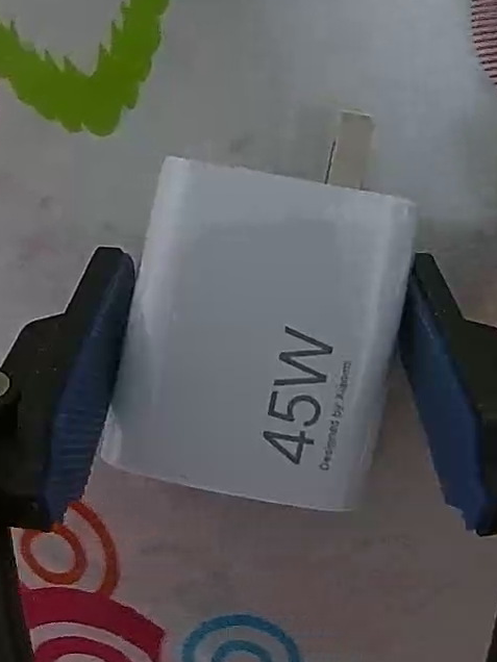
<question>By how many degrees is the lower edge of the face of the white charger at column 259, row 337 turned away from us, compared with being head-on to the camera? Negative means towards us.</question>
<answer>1</answer>
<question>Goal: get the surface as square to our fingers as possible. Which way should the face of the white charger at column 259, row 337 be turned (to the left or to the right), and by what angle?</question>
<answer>Turn it 8° right</answer>
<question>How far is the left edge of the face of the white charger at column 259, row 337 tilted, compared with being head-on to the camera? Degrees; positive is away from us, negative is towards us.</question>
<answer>5</answer>
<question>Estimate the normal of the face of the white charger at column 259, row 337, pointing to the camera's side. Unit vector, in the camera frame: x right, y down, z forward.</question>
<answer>(-0.11, 0.01, -0.99)</answer>
